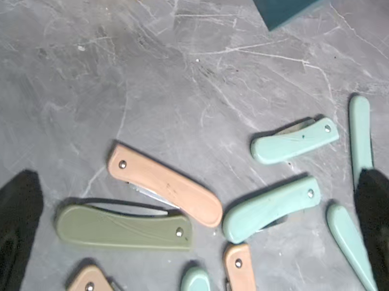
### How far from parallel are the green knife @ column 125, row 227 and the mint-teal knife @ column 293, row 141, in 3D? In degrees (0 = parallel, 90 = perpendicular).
22°

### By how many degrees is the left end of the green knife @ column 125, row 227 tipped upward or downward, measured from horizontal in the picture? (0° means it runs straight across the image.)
Upward by 5°

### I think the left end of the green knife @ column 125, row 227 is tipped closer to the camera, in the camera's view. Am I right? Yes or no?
Yes

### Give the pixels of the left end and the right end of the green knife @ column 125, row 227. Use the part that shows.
column 55, row 221 and column 192, row 233

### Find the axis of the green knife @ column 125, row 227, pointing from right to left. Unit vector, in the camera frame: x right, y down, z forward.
(-0.95, -0.13, -0.29)

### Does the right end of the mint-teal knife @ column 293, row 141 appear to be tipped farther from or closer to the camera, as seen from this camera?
Farther from the camera

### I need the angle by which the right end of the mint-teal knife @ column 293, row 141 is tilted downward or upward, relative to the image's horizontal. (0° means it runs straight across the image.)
Upward by 21°

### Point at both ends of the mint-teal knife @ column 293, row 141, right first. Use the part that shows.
column 336, row 125 and column 252, row 157

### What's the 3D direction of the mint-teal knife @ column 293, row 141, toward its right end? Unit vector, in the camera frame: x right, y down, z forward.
(0.92, -0.26, 0.31)

